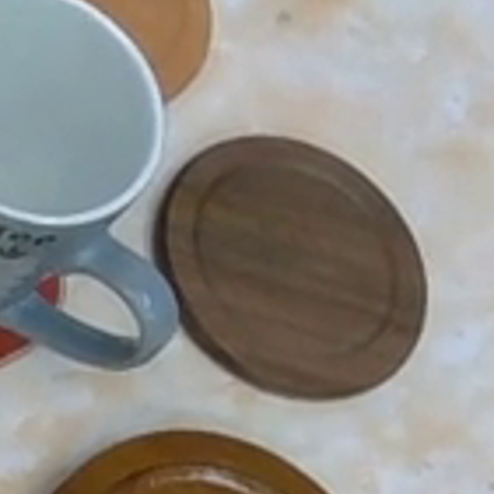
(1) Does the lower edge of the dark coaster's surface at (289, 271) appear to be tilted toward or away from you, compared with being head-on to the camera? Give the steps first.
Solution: Normal (right, down, forward): x=0.46, y=-0.44, z=-0.77
Result: Toward me.
